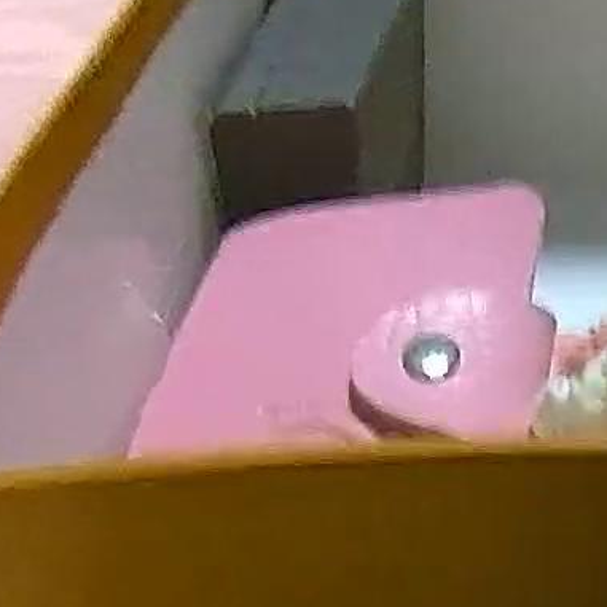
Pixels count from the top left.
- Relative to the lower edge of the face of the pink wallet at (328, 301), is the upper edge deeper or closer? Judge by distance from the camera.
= Deeper.
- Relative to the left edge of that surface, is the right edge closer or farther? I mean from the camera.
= Closer.
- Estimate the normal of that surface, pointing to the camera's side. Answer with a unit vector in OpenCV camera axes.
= (-0.34, -0.72, -0.60)
